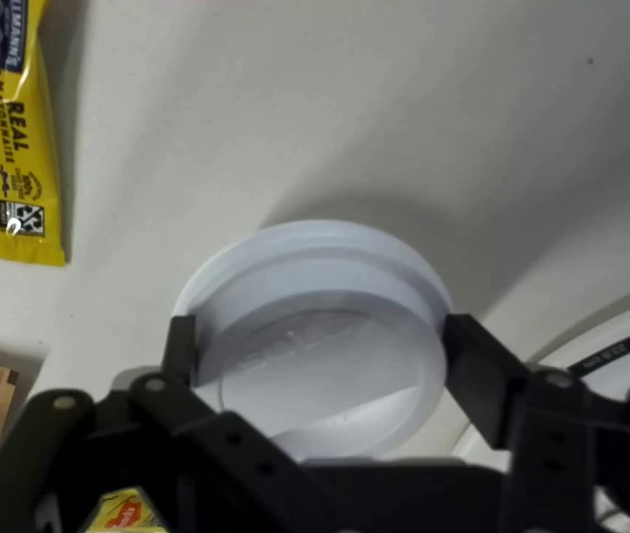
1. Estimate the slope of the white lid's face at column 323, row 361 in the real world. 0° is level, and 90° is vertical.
1 degree
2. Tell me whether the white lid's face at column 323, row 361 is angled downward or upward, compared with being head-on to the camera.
down
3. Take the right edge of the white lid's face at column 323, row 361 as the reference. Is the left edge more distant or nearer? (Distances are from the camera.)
nearer
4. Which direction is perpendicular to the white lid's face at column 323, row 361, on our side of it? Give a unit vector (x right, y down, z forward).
x=0.18, y=0.54, z=-0.82
